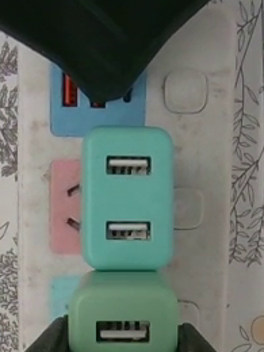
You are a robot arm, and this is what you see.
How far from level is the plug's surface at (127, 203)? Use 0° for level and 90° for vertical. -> 3°
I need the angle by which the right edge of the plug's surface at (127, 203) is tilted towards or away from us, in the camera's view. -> 0°
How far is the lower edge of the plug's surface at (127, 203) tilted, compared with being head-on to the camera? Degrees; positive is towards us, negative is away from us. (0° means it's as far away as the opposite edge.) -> 1
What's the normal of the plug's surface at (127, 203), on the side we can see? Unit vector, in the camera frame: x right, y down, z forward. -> (0.01, -0.07, -1.00)
